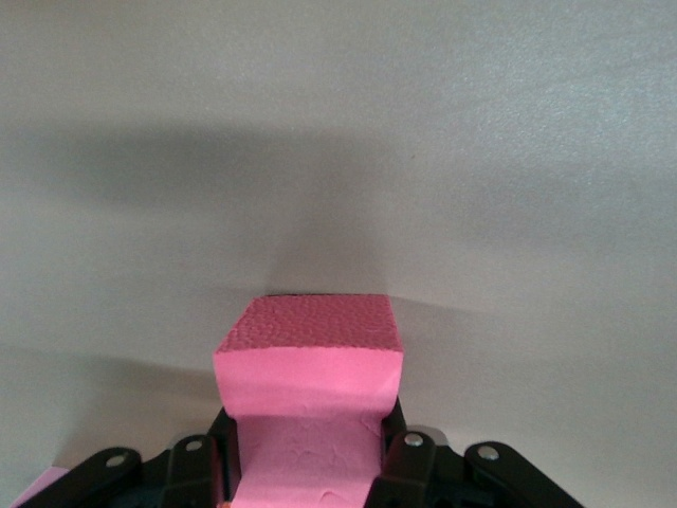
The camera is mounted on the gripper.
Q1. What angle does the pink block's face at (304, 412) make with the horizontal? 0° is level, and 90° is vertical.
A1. 9 deg.

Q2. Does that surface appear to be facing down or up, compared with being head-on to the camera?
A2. Down.

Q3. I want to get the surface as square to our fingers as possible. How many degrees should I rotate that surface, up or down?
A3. Turn it 6 deg up.

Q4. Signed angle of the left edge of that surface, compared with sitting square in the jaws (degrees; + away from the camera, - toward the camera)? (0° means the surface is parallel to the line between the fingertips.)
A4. -2

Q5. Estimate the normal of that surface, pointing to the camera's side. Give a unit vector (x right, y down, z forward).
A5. [0.03, 0.21, -0.98]

